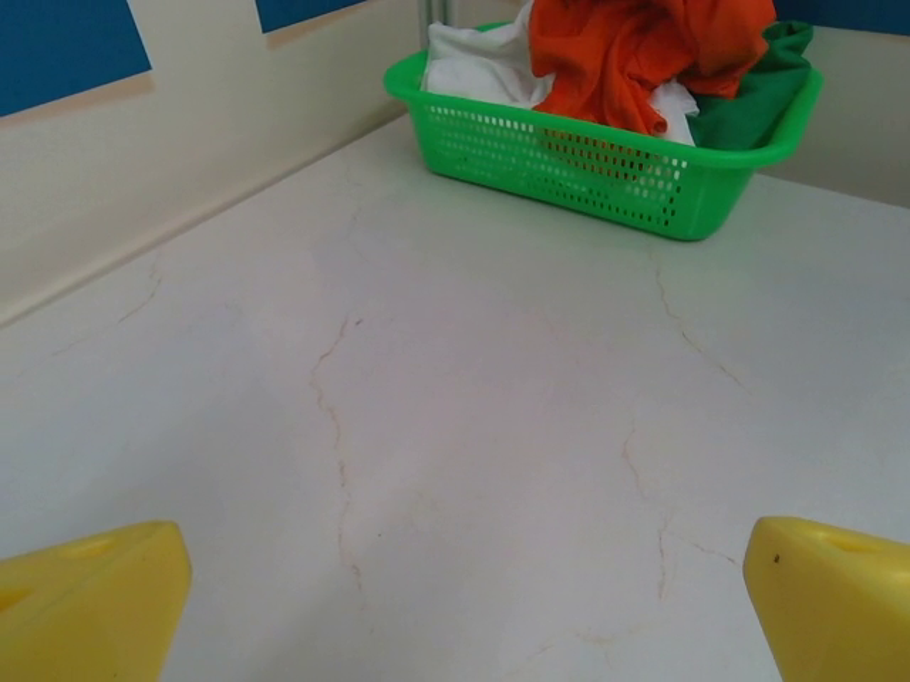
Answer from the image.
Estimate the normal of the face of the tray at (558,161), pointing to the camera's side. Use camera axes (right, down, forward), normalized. x=-0.50, y=0.74, z=-0.44
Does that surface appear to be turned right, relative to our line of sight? no
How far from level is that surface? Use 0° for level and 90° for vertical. 77 degrees
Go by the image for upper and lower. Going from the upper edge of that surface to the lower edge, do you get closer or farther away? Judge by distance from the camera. farther away
